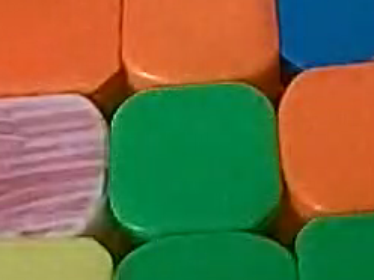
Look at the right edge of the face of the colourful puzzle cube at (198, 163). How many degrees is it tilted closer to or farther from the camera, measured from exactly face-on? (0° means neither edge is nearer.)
6° closer

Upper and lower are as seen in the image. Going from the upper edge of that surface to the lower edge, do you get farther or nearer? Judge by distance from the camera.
nearer

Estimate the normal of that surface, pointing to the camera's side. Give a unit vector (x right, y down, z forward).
(-0.11, -0.48, -0.87)

